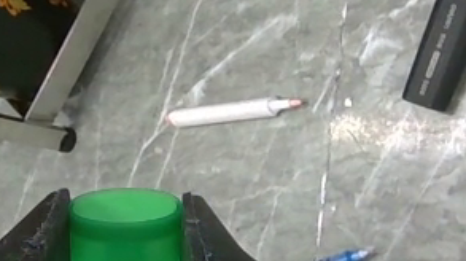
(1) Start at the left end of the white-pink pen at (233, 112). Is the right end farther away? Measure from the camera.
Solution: No.
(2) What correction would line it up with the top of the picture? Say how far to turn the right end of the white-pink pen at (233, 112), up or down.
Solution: Turn it 7° down.
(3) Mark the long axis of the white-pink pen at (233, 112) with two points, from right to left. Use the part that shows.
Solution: (303, 103) and (166, 120)
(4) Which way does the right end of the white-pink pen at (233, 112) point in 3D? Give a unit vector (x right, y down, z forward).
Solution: [0.78, -0.07, -0.62]
